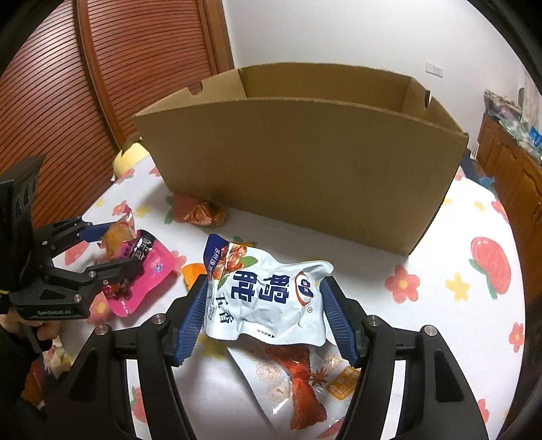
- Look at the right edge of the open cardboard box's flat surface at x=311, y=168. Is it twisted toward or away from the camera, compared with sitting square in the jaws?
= Toward
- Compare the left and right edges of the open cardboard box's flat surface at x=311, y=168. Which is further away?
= Left
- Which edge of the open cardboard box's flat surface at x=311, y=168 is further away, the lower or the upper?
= Lower
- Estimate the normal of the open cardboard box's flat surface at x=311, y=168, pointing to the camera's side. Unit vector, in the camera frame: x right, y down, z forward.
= x=-0.42, y=0.74, z=-0.53
